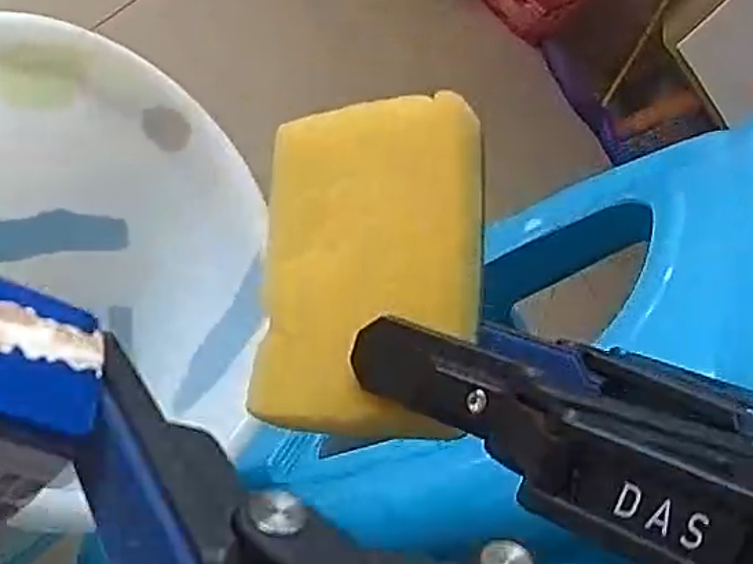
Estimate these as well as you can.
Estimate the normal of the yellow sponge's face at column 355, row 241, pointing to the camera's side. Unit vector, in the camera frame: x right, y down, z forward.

x=-0.31, y=-0.24, z=-0.92

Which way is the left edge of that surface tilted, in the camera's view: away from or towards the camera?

Away.

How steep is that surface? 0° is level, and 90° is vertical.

63 degrees.

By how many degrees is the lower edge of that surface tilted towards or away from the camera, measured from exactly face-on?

Towards by 17 degrees.

